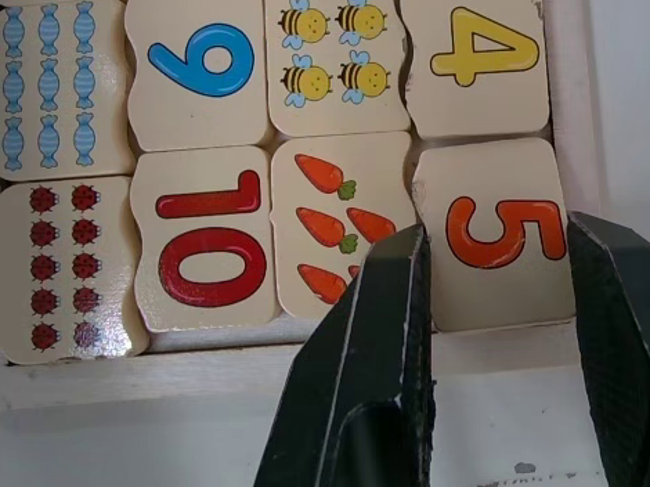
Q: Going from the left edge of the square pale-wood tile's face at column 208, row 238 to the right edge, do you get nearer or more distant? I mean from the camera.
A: Nearer.
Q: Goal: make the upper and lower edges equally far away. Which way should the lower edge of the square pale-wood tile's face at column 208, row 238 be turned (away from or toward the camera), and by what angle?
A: Turn it toward the camera by 2°.
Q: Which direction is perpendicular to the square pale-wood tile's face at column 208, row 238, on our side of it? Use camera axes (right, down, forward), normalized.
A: (-0.24, 0.05, -0.97)
